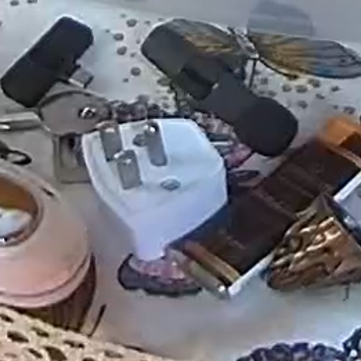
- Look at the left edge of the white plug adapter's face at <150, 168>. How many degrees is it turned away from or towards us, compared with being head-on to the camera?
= Away from us by 7 degrees
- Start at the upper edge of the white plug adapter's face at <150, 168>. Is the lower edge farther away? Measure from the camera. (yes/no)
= No
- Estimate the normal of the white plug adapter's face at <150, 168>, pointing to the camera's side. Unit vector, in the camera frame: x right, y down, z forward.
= (-0.08, -0.57, -0.82)
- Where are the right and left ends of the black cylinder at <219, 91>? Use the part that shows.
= <292, 145> and <149, 35>
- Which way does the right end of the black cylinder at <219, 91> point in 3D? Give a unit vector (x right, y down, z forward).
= (0.71, 0.63, -0.31)
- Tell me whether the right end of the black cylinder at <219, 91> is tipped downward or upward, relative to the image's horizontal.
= Downward
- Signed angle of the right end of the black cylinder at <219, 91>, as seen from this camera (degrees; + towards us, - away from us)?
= 20
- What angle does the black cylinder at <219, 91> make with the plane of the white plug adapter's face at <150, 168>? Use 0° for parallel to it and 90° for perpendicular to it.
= 10 degrees
